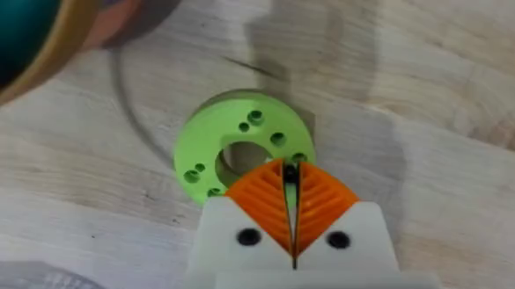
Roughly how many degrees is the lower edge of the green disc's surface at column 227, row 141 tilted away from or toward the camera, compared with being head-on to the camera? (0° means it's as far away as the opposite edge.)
Away from the camera by 26 degrees.
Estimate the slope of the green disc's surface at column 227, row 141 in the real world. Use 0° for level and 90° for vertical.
1 degree.
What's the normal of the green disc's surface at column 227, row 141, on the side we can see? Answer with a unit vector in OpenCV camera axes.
[-0.03, 0.44, -0.90]
